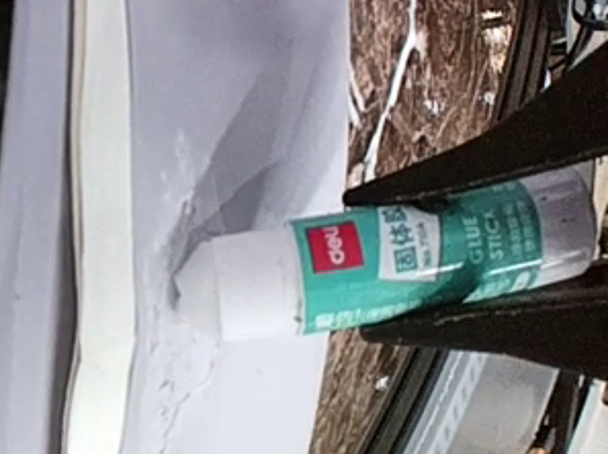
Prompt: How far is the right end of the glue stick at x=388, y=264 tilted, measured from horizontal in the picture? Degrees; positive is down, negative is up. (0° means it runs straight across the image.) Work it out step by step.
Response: Ends: right x=596, y=215; left x=178, y=299
Result: -11

